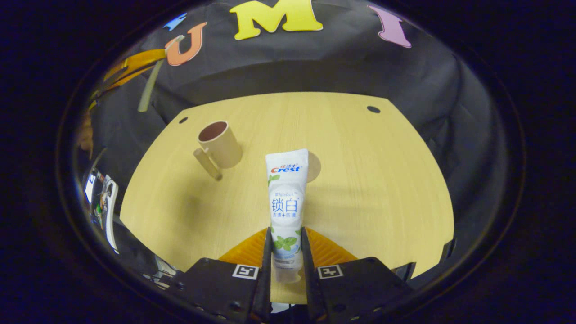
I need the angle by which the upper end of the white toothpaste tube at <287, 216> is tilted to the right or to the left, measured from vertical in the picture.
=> 0 deg
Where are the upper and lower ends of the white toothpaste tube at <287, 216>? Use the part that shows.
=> <287, 148> and <287, 283>
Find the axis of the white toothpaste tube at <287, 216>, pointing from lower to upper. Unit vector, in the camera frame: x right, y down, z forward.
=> [0.01, -0.98, 0.19]
